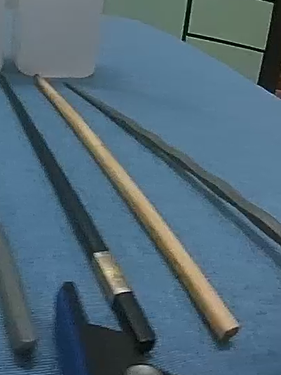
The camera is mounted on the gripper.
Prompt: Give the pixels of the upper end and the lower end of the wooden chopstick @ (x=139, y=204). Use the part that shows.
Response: (x=38, y=75) and (x=232, y=337)

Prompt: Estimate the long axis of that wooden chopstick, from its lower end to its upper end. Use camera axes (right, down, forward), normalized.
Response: (-0.45, -0.55, 0.71)

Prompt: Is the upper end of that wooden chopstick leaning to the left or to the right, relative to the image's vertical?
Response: left

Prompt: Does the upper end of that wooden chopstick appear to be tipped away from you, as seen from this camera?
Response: yes

